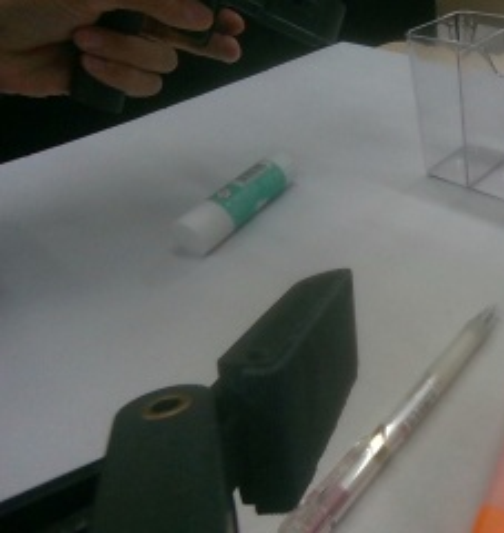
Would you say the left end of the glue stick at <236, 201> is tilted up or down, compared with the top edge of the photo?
Down.
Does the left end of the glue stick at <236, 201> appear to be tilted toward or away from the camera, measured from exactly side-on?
Toward the camera.
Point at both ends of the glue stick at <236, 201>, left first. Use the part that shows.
<179, 246> and <291, 160>
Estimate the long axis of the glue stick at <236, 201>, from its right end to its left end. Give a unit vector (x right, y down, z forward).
(-0.62, 0.62, -0.48)
